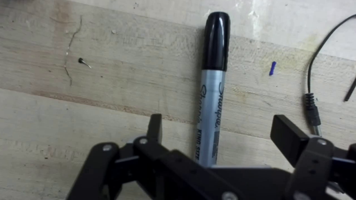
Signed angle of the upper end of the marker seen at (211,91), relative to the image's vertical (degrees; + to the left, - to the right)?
-6
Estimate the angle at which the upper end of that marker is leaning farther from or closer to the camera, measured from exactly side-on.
Closer by 1°
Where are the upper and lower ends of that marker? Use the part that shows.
(219,12) and (203,166)
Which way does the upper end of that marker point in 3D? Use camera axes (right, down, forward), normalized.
[0.09, -0.99, -0.07]
